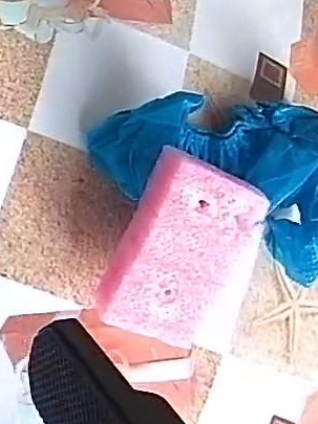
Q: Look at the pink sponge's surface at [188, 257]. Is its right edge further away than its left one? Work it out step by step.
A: Normal (right, down, forward): (0.31, 0.39, -0.87)
Result: yep
